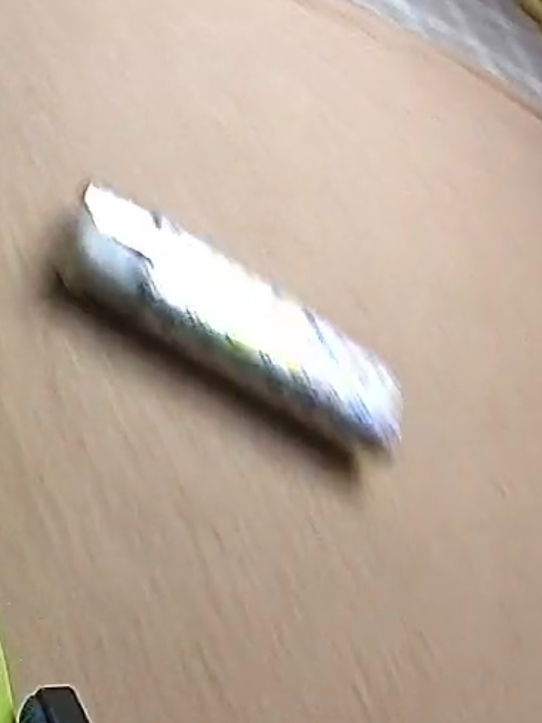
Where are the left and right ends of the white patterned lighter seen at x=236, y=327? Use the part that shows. x=67, y=221 and x=399, y=441
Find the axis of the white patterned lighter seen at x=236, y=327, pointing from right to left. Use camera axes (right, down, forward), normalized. [-0.76, -0.49, -0.43]
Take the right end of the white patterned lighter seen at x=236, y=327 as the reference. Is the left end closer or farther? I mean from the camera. closer
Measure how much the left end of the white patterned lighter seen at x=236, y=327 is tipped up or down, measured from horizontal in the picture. 34° up
